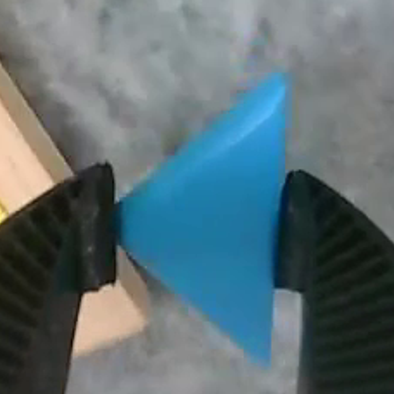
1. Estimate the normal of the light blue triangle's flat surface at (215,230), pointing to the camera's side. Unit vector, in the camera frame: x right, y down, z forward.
x=-0.02, y=0.54, z=-0.84
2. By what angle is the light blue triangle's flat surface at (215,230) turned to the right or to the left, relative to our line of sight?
0 degrees
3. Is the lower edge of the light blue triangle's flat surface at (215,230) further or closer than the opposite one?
further
